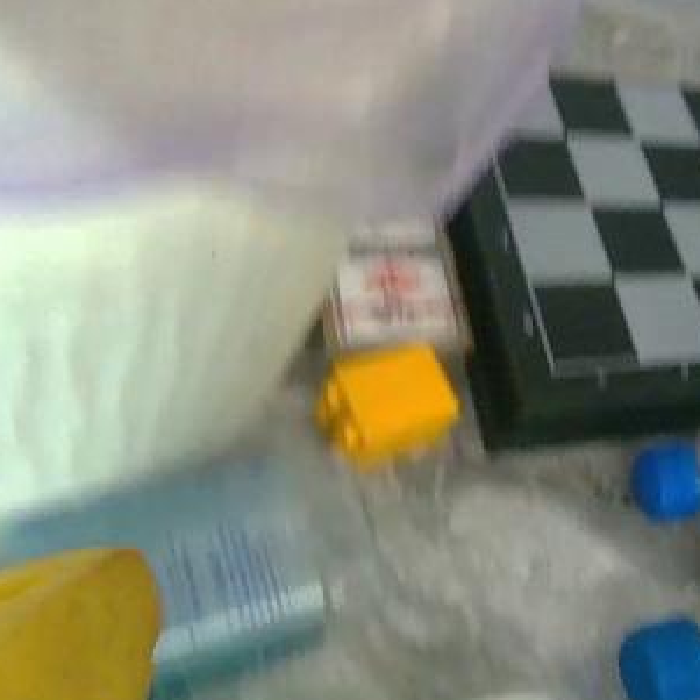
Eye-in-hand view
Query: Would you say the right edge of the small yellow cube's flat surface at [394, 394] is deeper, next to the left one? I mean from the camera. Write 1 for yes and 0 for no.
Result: 1
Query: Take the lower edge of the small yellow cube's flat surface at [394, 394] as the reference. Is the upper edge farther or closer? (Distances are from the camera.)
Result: Farther.
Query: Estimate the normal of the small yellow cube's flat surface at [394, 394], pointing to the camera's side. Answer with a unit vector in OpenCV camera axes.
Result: (0.19, -0.42, -0.89)
